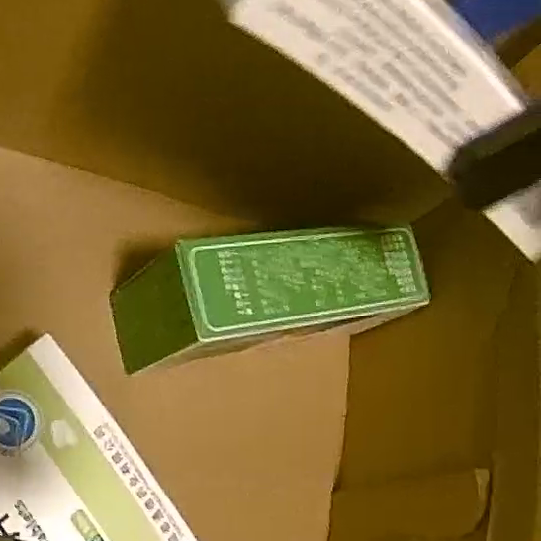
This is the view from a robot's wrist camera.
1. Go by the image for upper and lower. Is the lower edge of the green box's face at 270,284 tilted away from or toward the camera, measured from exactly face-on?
toward
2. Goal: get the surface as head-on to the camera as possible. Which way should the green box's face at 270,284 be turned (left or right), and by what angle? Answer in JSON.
{"turn": "left", "degrees": 36}
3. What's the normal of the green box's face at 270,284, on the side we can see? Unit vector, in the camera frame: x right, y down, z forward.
(0.57, -0.27, -0.78)
